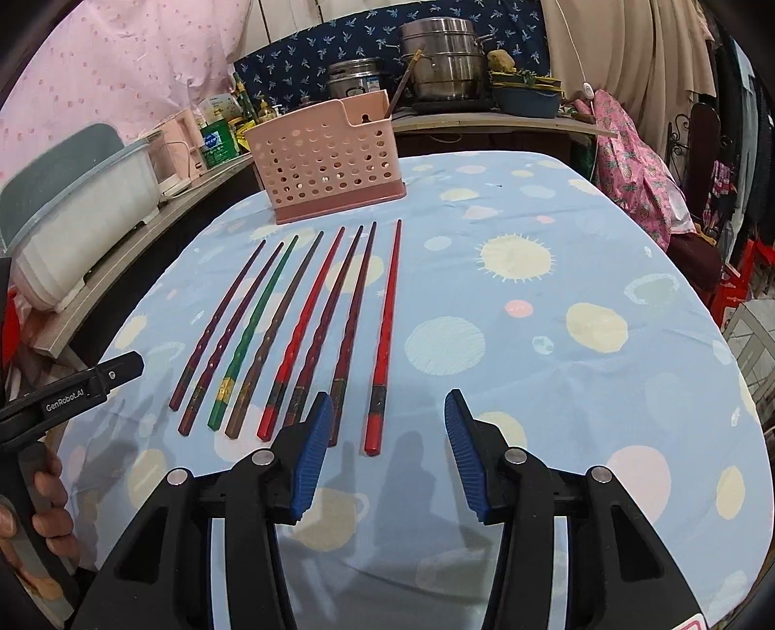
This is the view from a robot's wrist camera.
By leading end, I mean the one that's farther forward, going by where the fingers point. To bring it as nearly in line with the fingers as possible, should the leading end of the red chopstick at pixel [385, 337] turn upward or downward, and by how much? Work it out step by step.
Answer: Ends: upper [399, 219]; lower [371, 455]
Axis, lower to upper (right, down, forward): x=0.09, y=-0.69, z=0.71
Fingers: x=0.00, y=-0.22, z=0.98
Result: Turn it down by 31°
